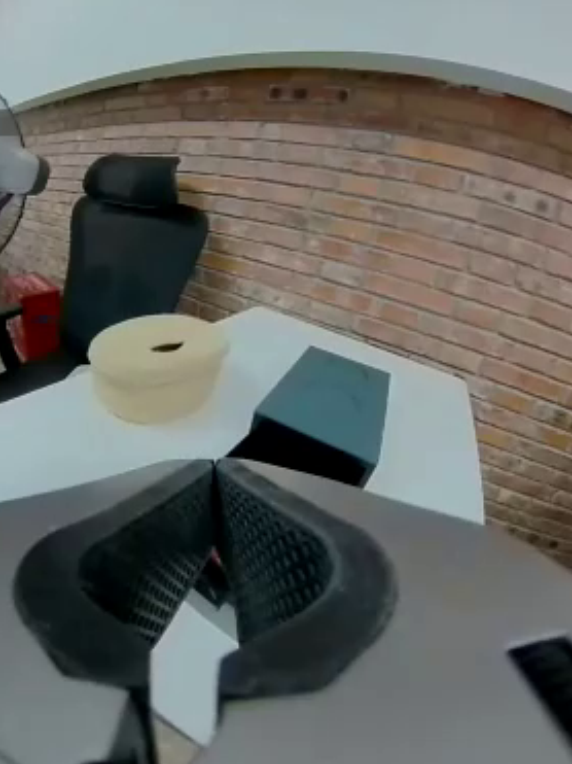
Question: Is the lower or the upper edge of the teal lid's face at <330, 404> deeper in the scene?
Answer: the upper edge

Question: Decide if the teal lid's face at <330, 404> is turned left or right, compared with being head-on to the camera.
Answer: right

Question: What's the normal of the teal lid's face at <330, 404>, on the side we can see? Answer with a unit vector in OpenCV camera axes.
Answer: x=0.22, y=-0.83, z=-0.51

